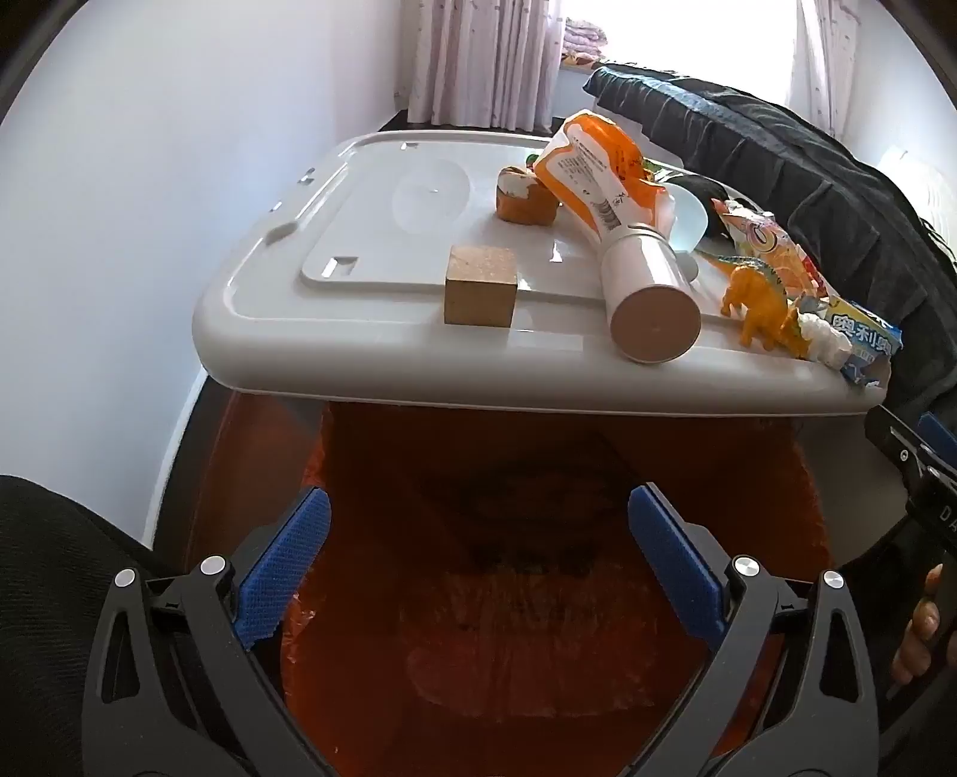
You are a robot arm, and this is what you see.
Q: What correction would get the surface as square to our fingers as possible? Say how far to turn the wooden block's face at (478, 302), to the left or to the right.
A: turn it to the right by 3 deg
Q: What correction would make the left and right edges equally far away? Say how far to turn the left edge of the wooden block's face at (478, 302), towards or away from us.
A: turn it towards us by 3 deg
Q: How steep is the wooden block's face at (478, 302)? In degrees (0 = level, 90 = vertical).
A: 84 deg
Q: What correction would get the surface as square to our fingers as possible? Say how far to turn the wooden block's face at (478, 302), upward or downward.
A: turn it upward by 32 deg
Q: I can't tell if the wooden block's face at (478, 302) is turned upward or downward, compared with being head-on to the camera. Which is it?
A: downward
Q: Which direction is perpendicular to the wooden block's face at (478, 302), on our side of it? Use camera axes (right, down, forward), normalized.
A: (-0.05, 0.73, -0.68)
